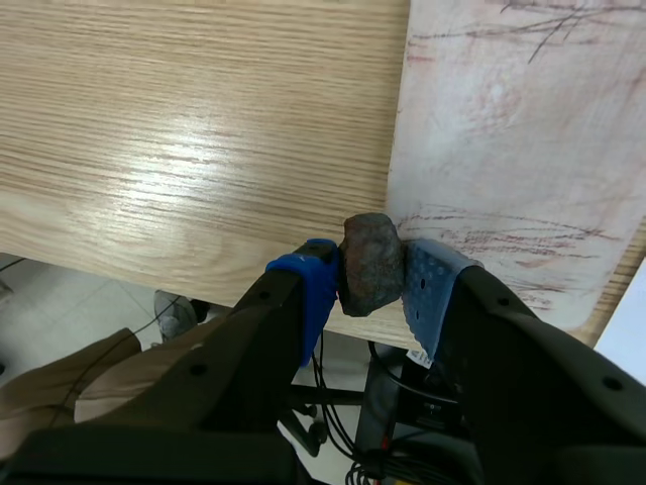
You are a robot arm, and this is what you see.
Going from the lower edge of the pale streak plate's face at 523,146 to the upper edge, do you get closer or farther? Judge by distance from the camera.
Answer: closer
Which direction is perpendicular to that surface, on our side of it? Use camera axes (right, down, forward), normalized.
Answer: [-0.22, 0.51, -0.83]
